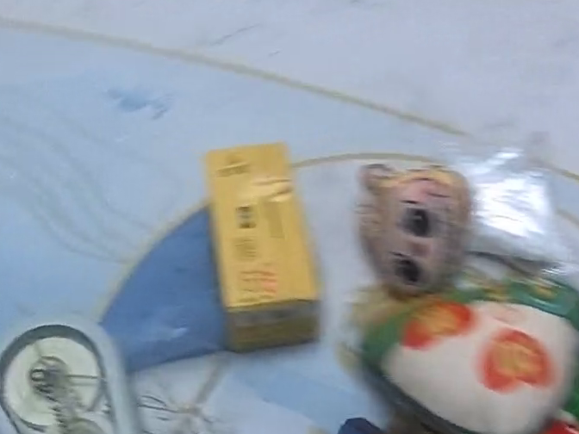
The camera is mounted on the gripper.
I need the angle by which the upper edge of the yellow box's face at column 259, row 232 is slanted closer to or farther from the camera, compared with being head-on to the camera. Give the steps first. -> Normal (right, down, forward): (0.01, -0.61, -0.79)
Result: farther from the camera by 37 degrees
